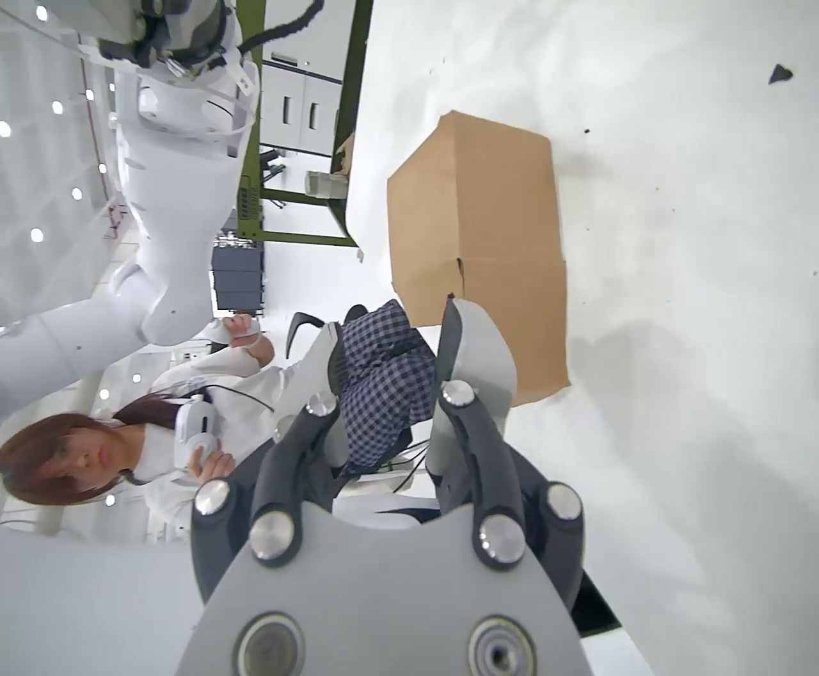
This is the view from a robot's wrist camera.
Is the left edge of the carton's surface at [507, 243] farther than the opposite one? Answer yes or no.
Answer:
no
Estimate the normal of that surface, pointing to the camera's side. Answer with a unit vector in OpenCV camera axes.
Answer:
x=0.44, y=0.04, z=-0.90
